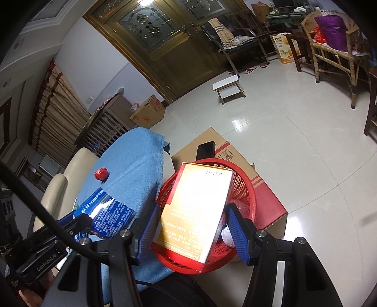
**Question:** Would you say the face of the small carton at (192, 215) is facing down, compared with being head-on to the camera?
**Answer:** No.

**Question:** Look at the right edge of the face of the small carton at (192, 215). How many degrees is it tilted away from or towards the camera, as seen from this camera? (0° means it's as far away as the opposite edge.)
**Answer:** Towards by 15°.

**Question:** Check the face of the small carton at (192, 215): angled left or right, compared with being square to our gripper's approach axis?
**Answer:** Left.

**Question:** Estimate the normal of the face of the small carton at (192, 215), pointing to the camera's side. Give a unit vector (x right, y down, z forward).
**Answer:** (-0.28, -0.53, -0.80)

